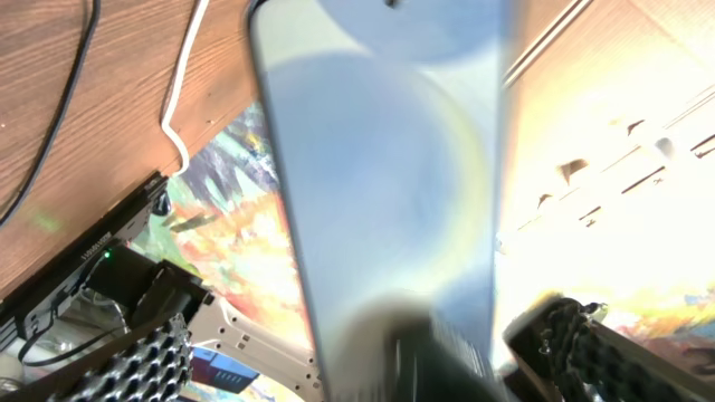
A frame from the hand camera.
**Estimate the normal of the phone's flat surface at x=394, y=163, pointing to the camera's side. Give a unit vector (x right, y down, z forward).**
x=0.21, y=0.41, z=-0.89

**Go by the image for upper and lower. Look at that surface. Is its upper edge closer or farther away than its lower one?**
Closer

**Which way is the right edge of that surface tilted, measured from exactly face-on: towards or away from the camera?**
Away

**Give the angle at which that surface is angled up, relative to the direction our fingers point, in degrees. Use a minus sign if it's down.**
1

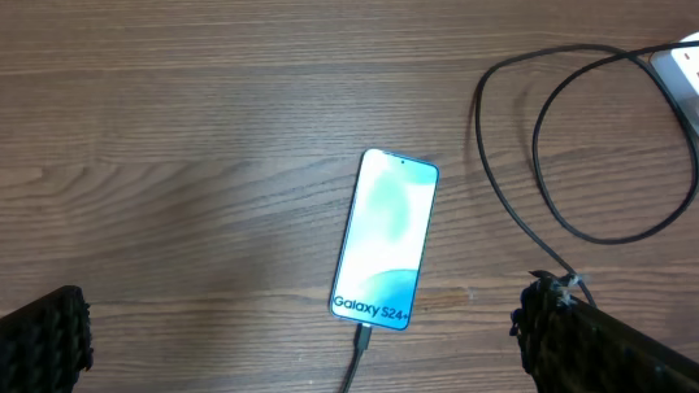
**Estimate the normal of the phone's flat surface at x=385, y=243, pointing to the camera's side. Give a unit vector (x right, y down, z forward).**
x=0.20, y=-0.02, z=-0.98

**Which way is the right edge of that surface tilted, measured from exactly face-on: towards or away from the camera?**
Away

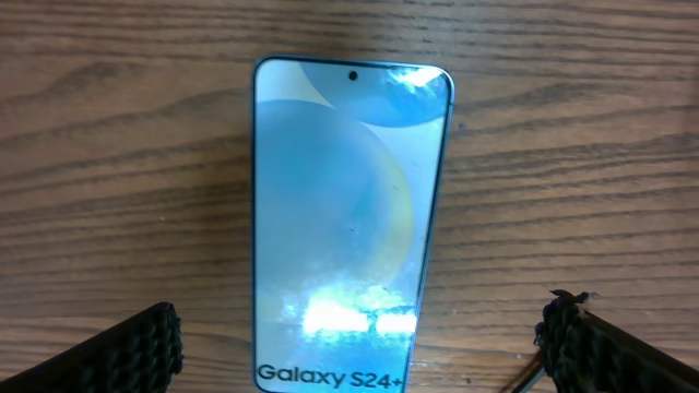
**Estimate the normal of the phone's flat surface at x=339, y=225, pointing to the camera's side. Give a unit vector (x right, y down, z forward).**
x=-0.02, y=0.30, z=-0.95

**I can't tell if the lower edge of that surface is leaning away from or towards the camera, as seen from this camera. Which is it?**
Away

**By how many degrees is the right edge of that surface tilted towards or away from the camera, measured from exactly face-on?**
Towards by 3 deg

